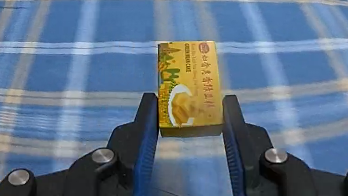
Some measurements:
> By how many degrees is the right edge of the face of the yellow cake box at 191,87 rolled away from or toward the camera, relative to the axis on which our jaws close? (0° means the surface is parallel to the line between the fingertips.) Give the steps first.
Normal (right, down, forward): [-0.06, -0.32, -0.94]
Line between the fingertips: [1.00, 0.01, -0.05]
Result: 0 degrees
